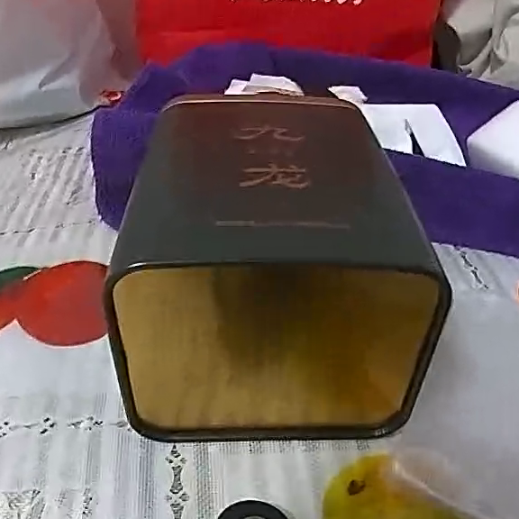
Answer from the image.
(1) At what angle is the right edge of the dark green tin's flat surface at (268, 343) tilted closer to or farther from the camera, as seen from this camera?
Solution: 4 deg farther.
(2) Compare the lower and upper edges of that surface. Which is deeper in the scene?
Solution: Lower.
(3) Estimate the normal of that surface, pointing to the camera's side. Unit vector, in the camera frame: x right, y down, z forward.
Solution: x=0.03, y=0.57, z=-0.82
